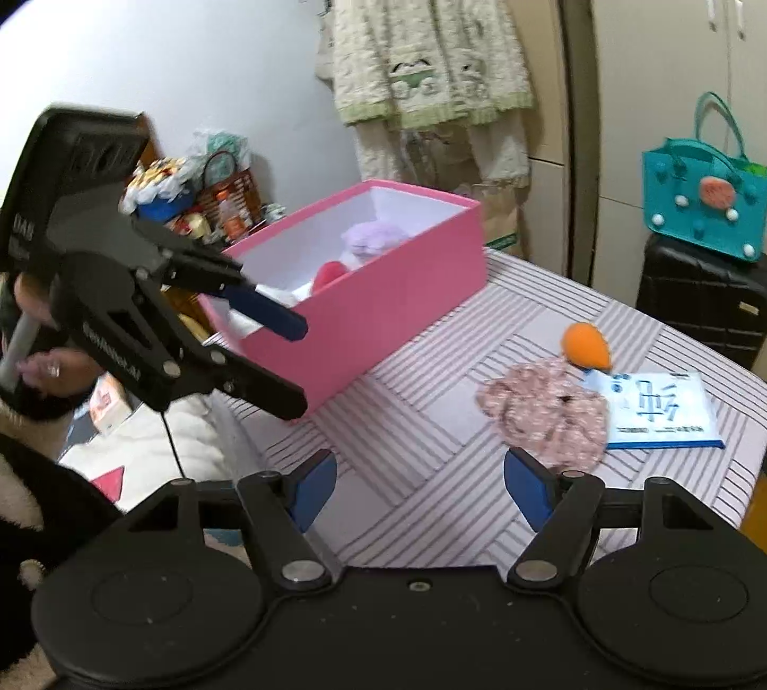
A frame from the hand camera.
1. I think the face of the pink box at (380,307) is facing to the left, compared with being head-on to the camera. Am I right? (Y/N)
N
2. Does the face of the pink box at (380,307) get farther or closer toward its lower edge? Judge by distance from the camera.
Farther.
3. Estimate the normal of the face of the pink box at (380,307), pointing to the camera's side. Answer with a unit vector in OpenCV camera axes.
[0.62, 0.42, -0.66]
